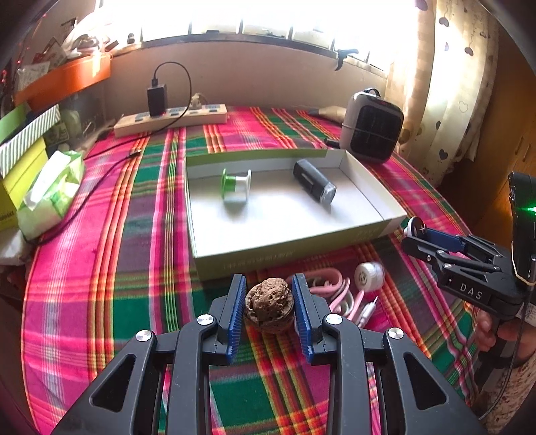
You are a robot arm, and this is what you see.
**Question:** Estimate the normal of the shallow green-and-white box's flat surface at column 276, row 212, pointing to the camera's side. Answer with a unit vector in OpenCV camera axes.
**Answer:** x=0.14, y=-0.68, z=-0.72

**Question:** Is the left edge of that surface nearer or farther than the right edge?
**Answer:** nearer

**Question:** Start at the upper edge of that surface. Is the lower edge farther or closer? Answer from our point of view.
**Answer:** closer

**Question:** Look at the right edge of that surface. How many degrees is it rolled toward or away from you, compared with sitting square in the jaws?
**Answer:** 7° away

